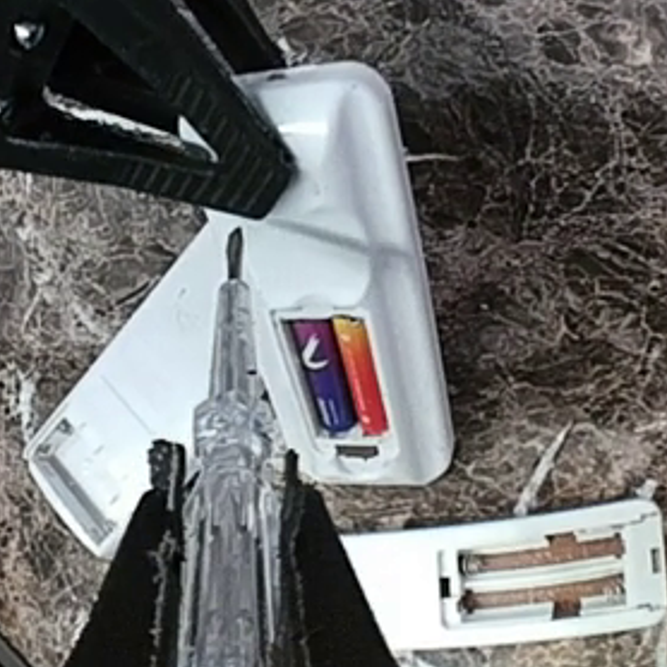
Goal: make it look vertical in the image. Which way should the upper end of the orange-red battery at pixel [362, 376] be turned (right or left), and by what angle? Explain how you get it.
Ends: upper [346, 315]; lower [377, 436]
Result: Turn it 14 degrees right
